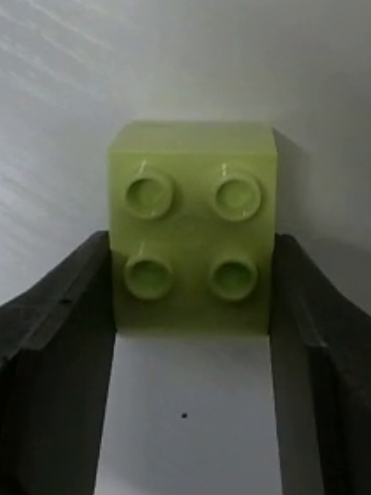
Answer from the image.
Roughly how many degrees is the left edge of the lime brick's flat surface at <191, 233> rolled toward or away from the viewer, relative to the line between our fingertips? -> 0°
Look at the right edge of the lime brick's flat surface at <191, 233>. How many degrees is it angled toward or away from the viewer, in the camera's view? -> 3° toward
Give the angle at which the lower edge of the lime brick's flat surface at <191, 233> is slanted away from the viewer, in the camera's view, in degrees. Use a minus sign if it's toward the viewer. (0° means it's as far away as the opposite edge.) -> 22
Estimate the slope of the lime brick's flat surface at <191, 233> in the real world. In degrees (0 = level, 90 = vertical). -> 1°
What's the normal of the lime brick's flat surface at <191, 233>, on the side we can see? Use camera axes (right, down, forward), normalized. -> (-0.06, 0.39, -0.92)
